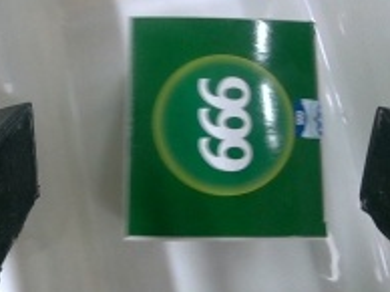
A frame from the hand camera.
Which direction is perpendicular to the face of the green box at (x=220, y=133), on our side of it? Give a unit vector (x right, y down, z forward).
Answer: x=0.11, y=-0.12, z=-0.99
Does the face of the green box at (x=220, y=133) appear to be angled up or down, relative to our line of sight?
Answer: up
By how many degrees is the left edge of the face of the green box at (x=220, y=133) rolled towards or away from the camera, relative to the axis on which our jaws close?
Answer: towards by 1°
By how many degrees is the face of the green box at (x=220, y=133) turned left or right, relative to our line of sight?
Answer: right by 9°
